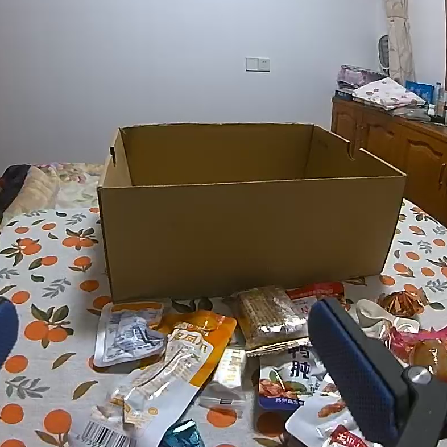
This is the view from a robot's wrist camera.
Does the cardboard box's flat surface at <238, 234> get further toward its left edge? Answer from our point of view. no
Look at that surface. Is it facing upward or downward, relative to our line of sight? downward
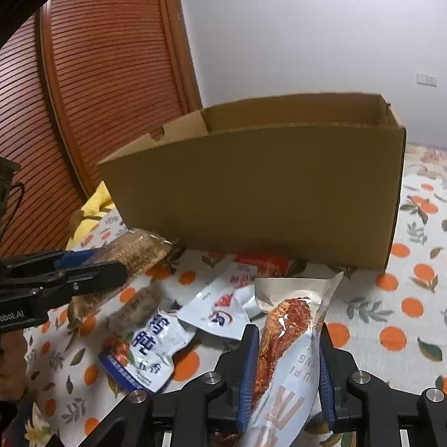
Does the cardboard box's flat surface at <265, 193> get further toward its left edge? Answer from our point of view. yes
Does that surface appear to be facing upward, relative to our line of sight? no
